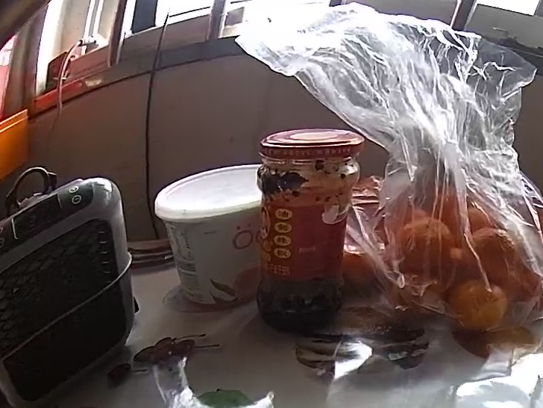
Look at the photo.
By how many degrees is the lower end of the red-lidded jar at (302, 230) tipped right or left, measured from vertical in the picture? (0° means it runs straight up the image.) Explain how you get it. Ends: lower (299, 333); upper (314, 129)
Result: Left by 4°
